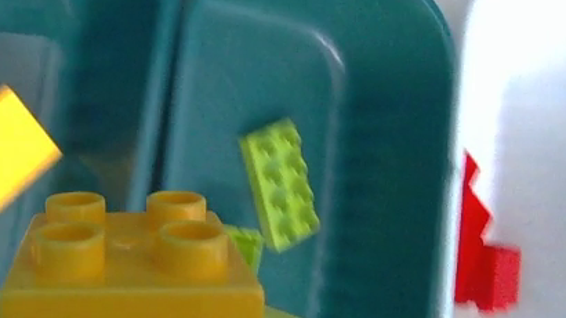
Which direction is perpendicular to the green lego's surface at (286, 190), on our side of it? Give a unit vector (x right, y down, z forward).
[0.63, 0.09, -0.77]

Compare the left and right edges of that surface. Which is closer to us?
left

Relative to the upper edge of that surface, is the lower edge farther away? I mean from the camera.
yes

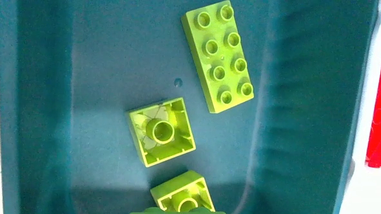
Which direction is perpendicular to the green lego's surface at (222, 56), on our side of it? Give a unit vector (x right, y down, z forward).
[0.36, 0.00, -0.93]

